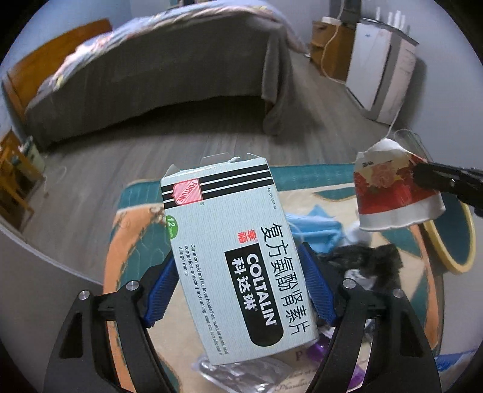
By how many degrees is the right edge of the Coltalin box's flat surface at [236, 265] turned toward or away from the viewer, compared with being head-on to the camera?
Away from the viewer by 1°
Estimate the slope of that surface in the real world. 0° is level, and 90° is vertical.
16°
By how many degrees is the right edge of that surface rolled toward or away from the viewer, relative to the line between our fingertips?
Away from the viewer by 2°
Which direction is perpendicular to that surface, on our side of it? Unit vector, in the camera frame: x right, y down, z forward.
(0.04, -0.32, -0.95)
